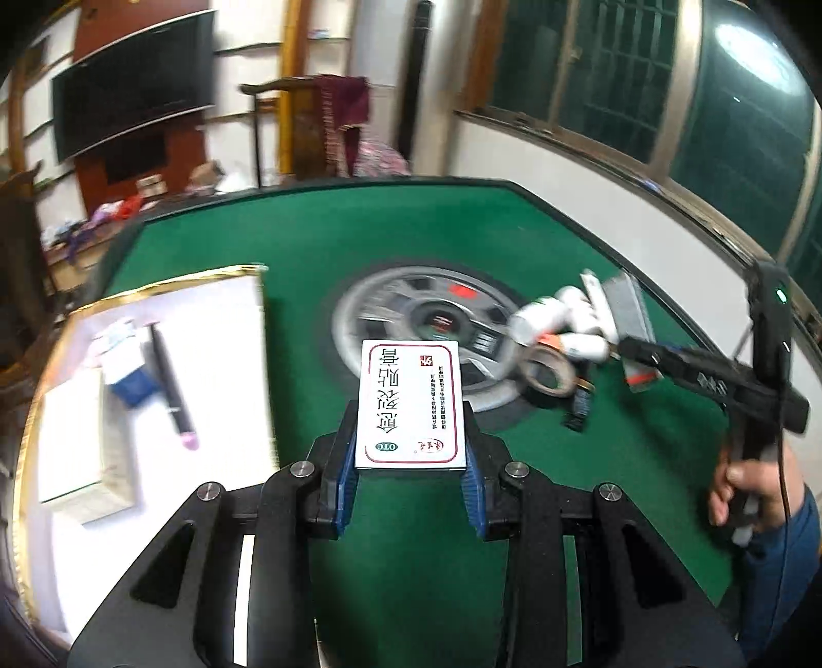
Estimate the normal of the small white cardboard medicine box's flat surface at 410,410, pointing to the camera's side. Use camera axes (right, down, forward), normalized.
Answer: [0.07, -0.58, -0.81]
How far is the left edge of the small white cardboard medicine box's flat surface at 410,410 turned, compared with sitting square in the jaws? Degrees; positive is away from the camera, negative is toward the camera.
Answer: -3
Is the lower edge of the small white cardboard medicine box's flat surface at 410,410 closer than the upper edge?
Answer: yes
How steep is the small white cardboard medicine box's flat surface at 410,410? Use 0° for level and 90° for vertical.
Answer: 11°
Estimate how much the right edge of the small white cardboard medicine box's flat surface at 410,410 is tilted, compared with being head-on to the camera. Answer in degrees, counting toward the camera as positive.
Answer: -4
